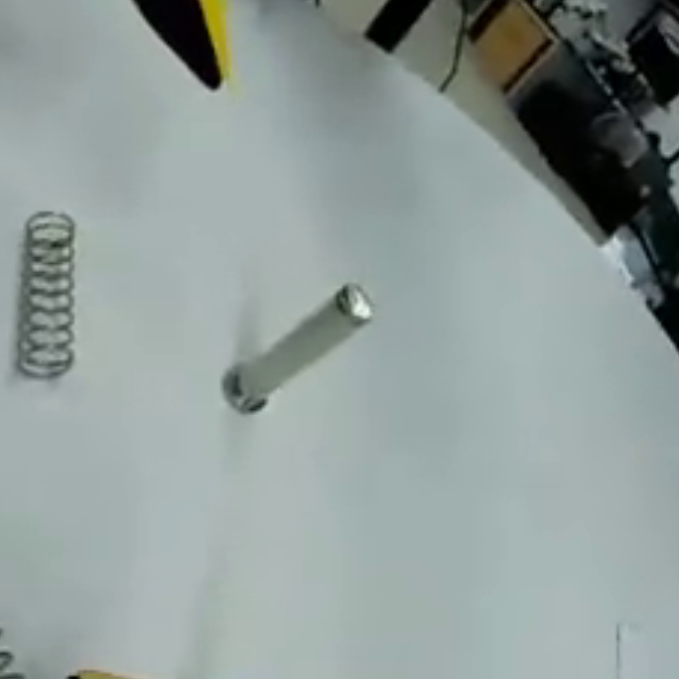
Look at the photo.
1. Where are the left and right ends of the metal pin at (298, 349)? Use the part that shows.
(228, 401) and (367, 296)
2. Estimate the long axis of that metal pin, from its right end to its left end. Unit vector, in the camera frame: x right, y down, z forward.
[-0.66, 0.46, 0.59]
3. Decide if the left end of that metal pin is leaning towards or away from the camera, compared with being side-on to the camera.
away
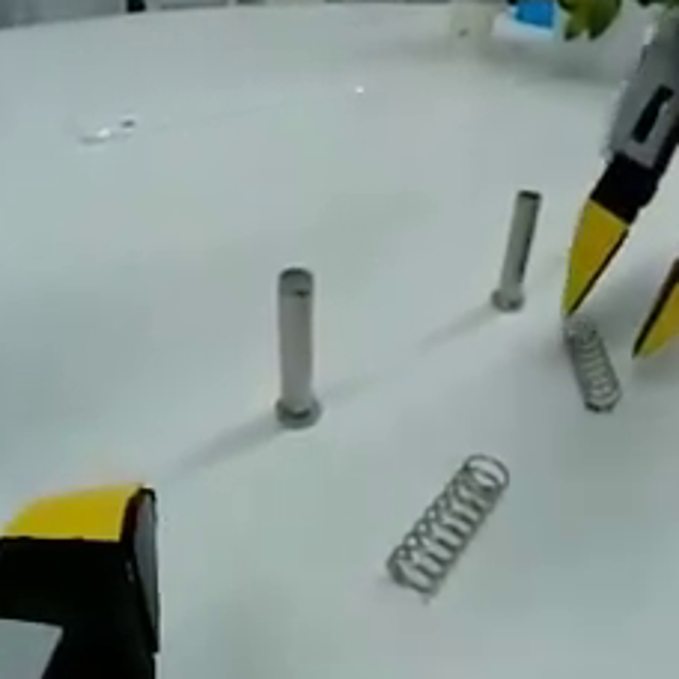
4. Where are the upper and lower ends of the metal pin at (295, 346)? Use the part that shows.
(295, 269) and (298, 424)
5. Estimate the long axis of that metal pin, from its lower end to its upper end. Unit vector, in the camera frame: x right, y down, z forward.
[0.04, -0.79, -0.61]
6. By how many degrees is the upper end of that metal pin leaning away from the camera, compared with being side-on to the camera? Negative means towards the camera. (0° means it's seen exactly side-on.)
-39
